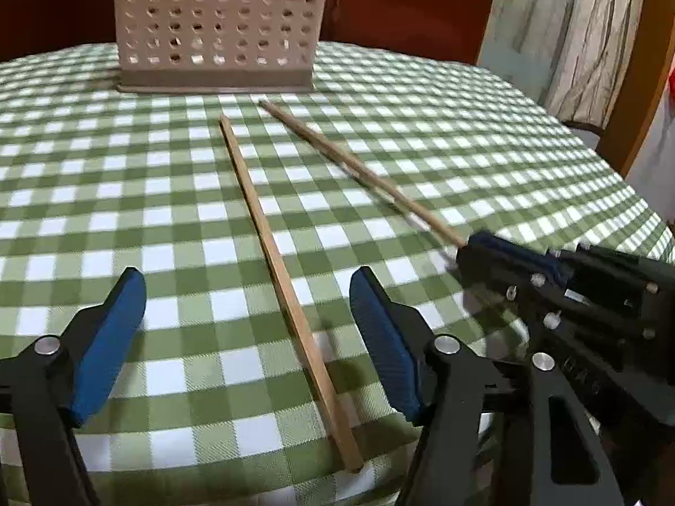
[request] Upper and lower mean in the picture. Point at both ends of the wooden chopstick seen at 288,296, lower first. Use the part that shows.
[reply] 355,472 and 220,116
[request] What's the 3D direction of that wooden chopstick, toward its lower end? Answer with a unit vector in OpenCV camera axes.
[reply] [0.40, 0.73, -0.55]
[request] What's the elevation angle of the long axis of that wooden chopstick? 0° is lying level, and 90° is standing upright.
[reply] 0°
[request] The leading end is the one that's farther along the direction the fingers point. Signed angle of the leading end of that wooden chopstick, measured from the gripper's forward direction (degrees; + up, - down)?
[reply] 23
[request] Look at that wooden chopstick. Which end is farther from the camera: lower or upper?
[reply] Upper
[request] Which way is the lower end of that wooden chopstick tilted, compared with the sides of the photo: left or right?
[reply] Right
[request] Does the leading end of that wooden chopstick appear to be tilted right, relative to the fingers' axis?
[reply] No
